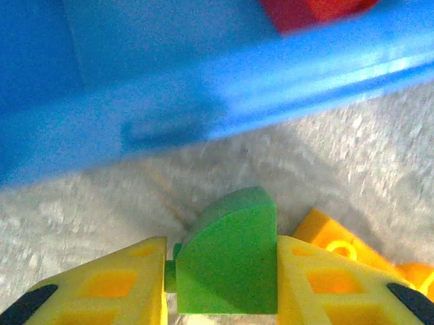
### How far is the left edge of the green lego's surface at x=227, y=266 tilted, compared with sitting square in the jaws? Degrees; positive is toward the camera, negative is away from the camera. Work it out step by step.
Normal (right, down, forward): (-0.03, 0.00, -1.00)
Line between the fingertips: (1.00, 0.00, -0.01)
Result: -1

